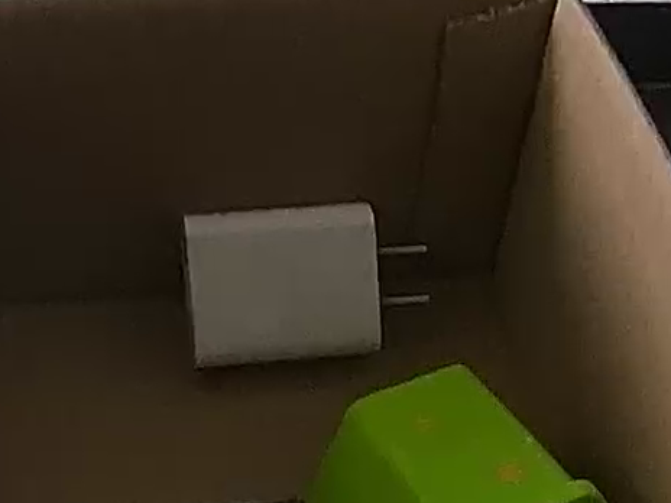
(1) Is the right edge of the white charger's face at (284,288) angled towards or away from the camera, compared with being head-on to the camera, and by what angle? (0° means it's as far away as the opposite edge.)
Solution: Away by 7°.
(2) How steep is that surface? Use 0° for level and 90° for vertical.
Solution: 49°.
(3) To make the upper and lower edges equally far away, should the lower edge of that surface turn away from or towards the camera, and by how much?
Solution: Turn it towards the camera by 5°.
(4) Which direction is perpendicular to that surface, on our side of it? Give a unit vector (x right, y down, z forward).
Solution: (0.16, 0.06, -0.98)
